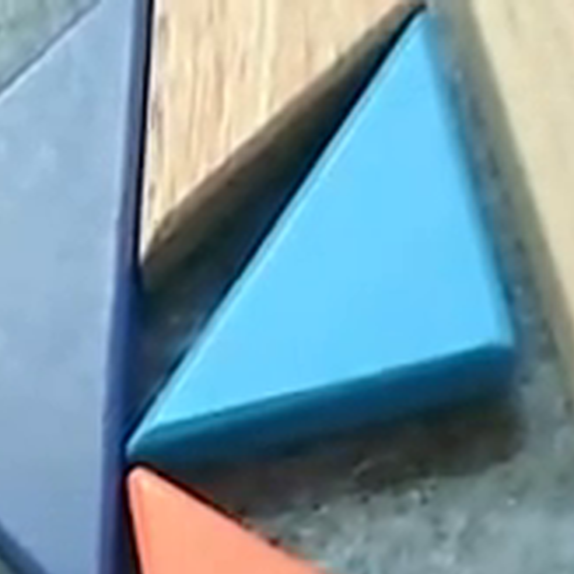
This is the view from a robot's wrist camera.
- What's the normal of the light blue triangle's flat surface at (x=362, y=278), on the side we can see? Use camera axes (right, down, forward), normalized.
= x=-0.07, y=-0.50, z=-0.86
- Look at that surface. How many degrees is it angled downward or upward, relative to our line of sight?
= up by 30 degrees
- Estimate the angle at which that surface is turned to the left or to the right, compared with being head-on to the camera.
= left by 2 degrees
